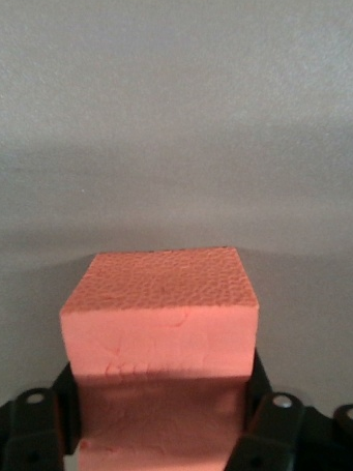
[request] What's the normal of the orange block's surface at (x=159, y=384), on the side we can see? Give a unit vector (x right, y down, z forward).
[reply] (0.04, 0.32, -0.95)
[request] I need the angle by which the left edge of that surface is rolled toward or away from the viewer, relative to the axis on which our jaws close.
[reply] toward by 4°
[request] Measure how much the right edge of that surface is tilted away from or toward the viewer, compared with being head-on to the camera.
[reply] away by 1°
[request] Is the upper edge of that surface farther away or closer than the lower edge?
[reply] closer
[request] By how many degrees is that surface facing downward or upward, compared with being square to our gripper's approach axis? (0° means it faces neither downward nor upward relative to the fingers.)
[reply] down by 13°
